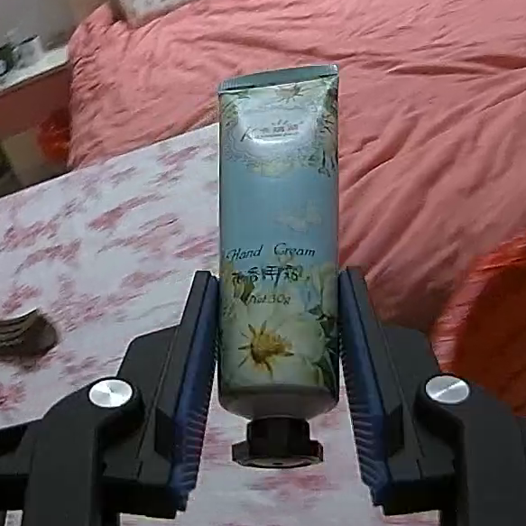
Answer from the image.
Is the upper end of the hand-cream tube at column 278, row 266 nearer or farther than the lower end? farther
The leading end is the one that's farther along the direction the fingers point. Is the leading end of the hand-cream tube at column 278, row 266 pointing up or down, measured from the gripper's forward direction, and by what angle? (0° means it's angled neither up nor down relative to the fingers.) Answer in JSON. {"direction": "up", "degrees": 40}
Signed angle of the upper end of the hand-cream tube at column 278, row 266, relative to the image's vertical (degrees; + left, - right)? -1
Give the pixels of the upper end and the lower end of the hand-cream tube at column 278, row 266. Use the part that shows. column 280, row 65 and column 276, row 466
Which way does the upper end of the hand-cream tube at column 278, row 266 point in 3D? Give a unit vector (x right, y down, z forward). [0.02, -0.92, 0.39]
